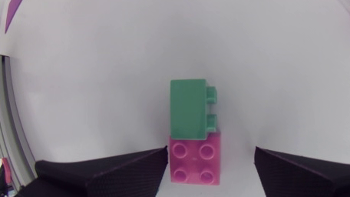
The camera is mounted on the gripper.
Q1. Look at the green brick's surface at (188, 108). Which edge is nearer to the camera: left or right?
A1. Right.

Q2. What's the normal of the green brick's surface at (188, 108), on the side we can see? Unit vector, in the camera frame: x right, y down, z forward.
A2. [-0.26, -0.04, -0.96]

